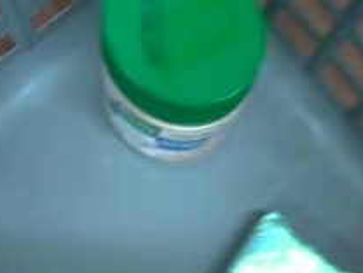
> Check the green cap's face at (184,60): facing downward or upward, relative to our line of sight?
up
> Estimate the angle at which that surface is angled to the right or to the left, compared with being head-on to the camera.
right by 6 degrees
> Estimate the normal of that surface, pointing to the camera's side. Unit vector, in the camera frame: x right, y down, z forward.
(0.08, -0.26, -0.96)
